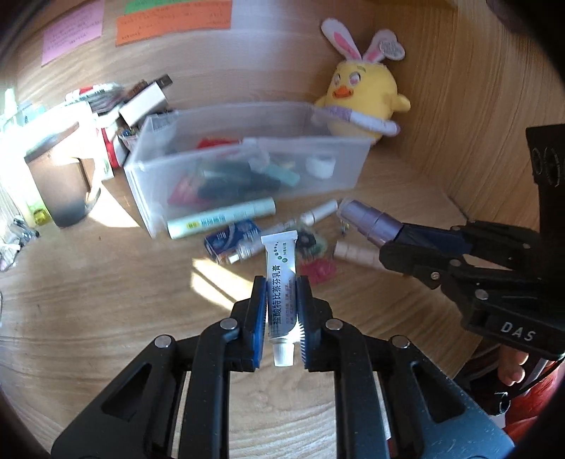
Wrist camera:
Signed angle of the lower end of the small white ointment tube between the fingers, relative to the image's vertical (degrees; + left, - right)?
-1

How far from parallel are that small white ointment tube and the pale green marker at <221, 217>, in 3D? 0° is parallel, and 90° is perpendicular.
66 degrees

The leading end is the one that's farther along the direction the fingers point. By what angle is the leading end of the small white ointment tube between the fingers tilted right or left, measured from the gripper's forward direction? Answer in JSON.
{"direction": "left", "degrees": 1}

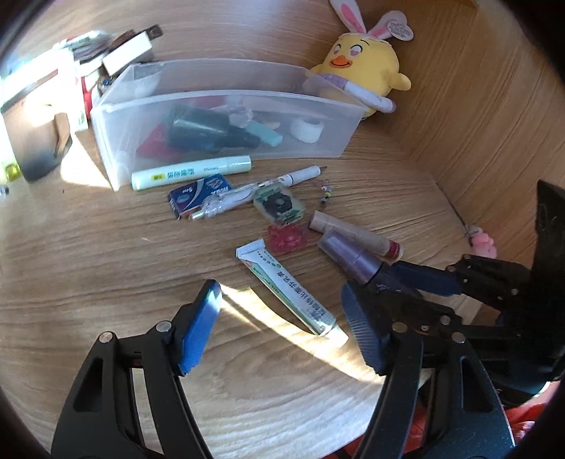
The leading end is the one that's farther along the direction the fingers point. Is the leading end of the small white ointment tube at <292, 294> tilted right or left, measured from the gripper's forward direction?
left

